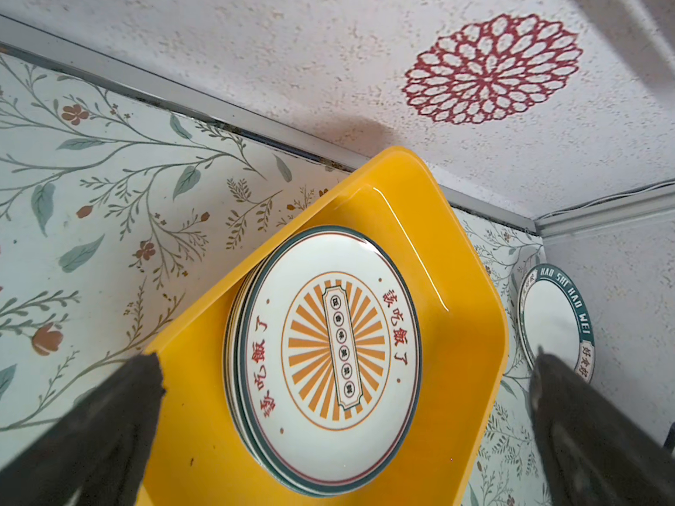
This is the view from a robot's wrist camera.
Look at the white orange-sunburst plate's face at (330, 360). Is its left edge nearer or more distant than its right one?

Nearer

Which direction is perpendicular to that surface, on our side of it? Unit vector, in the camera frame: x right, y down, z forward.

x=0.58, y=-0.19, z=-0.79

